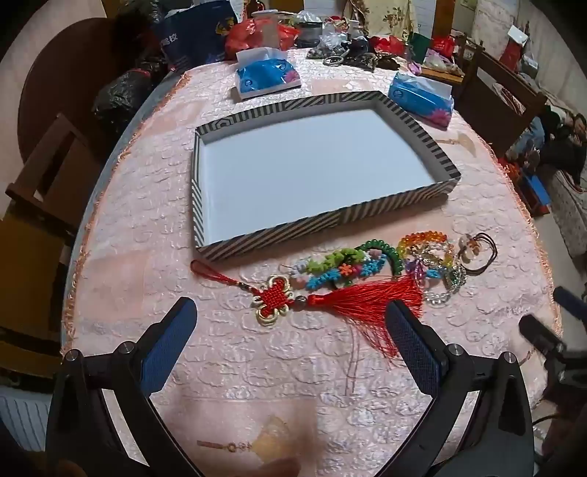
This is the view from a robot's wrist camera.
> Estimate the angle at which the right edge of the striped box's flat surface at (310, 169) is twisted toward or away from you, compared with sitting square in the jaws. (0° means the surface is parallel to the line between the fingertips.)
6° toward
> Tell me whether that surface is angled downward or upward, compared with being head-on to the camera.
Up
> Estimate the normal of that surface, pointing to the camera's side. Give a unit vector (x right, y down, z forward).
x=-0.07, y=-0.45, z=-0.89
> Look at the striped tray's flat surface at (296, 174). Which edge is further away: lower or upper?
Upper
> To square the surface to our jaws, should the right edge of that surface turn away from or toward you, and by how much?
Turn it 6° away from me
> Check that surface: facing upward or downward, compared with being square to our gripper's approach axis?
Up
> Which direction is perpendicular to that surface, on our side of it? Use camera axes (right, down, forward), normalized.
x=-0.07, y=-0.45, z=-0.89
